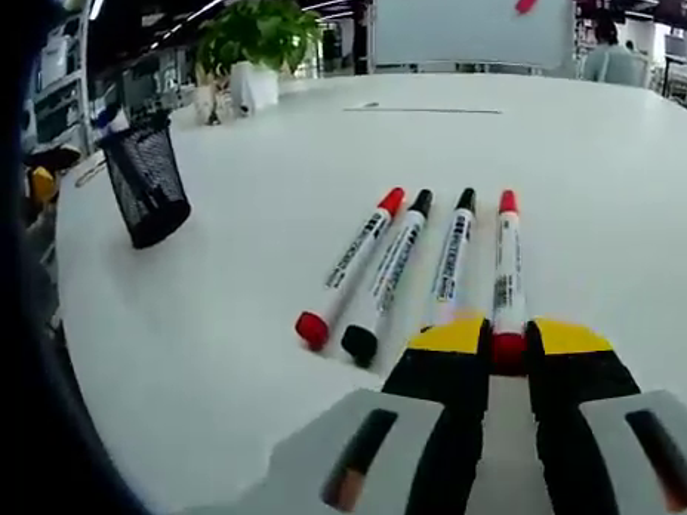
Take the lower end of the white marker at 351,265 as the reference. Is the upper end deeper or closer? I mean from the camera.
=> Deeper
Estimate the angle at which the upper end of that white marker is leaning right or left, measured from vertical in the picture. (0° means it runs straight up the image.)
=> Right by 30 degrees
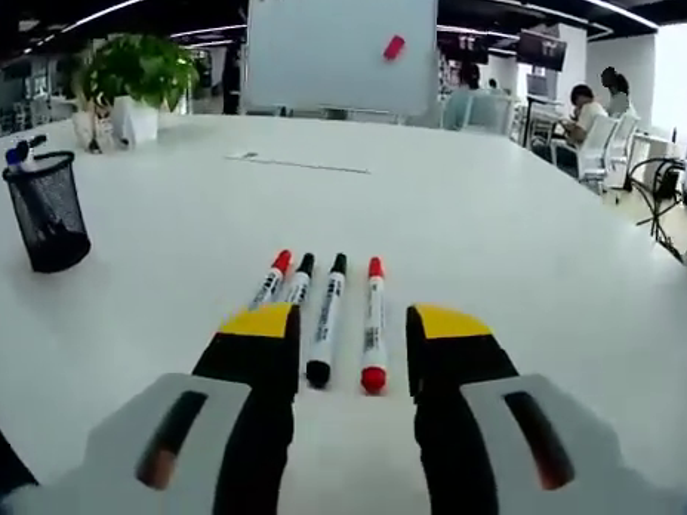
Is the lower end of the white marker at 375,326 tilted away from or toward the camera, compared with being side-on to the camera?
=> Toward
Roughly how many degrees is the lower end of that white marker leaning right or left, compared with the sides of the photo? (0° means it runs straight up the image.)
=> Left by 2 degrees
